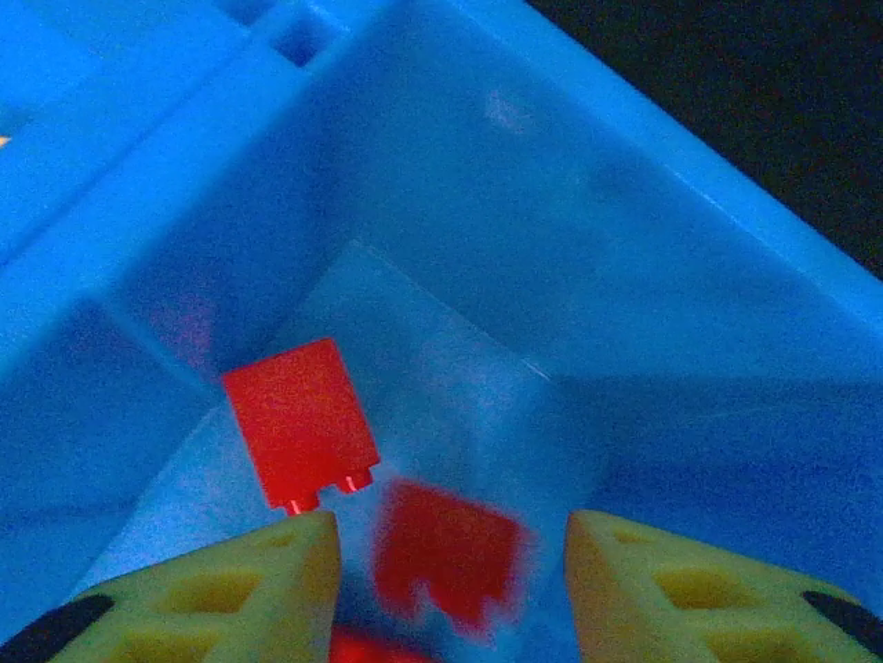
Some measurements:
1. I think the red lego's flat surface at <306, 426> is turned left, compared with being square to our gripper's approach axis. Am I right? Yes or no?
No.
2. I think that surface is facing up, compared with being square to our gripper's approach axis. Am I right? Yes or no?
Yes.
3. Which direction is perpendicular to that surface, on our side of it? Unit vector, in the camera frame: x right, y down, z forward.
x=0.26, y=-0.28, z=-0.92
